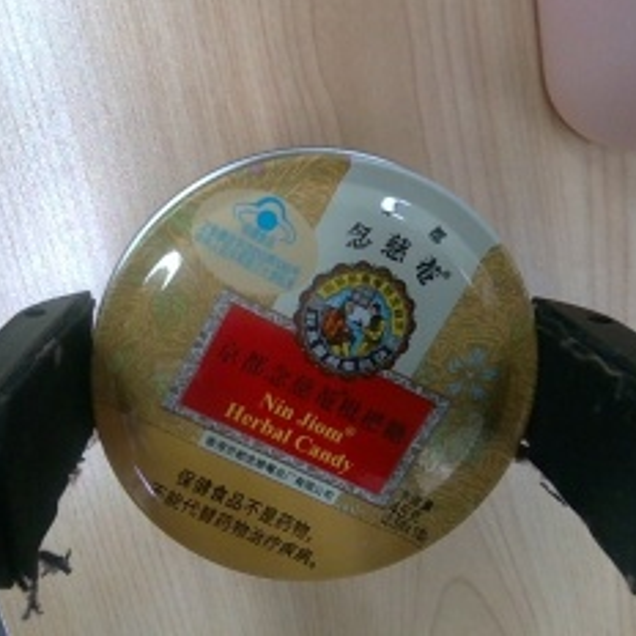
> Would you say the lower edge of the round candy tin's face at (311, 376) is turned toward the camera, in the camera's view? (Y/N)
N
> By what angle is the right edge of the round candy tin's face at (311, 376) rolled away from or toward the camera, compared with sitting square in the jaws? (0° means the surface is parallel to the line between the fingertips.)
1 degree toward.
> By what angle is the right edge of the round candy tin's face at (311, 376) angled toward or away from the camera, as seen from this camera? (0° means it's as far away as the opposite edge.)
6 degrees away.
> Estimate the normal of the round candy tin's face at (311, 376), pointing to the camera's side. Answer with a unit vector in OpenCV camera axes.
(0.11, 0.22, -0.97)
